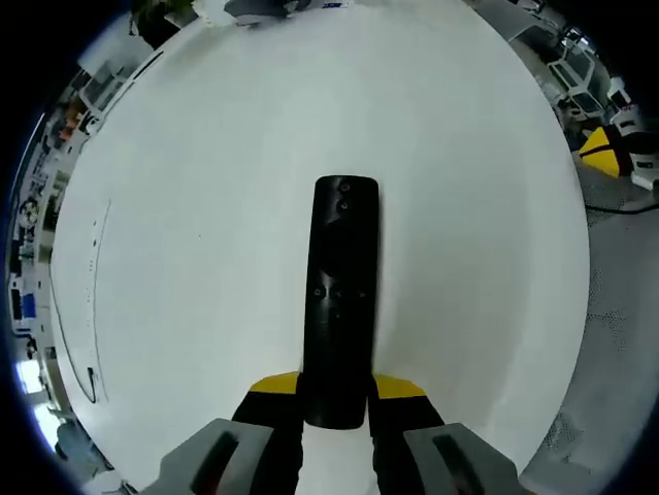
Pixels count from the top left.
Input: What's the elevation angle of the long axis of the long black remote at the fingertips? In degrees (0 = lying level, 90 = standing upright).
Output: 3°
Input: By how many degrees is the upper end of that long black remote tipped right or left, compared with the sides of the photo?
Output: 3° right
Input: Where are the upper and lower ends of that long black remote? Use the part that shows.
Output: (349, 176) and (335, 429)
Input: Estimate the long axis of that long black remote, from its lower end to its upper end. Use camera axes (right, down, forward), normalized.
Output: [0.06, -0.97, 0.22]
